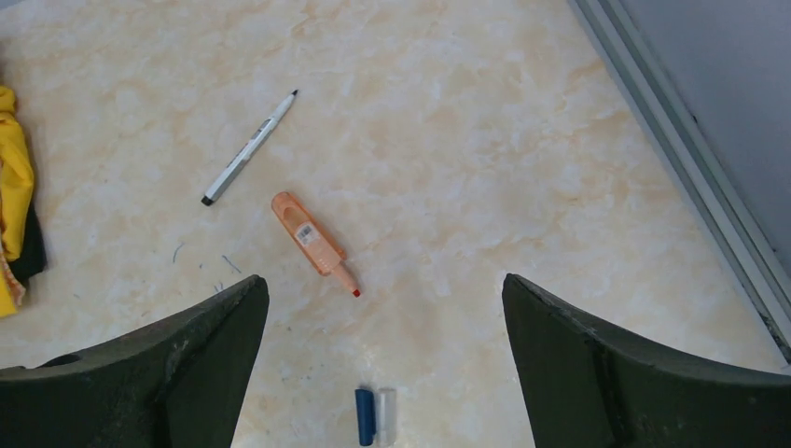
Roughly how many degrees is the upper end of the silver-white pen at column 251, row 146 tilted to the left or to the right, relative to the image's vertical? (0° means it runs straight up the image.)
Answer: To the right by 39°
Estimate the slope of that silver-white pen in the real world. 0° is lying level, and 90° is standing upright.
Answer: 0°
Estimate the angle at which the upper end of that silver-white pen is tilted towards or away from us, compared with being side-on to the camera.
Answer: Away from us by 1°
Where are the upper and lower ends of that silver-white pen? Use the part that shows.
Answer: column 297, row 90 and column 205, row 204
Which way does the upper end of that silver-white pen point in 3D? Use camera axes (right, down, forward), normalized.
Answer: [0.61, -0.79, 0.08]
